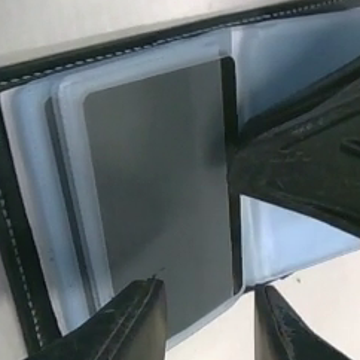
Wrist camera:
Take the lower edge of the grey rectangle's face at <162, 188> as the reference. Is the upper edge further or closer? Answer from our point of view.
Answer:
closer
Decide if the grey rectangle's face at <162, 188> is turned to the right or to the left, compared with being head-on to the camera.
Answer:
right
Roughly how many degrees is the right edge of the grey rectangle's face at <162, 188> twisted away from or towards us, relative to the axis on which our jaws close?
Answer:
away by 42°
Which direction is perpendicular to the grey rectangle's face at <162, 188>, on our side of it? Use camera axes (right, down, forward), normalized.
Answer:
(0.60, 0.27, -0.75)
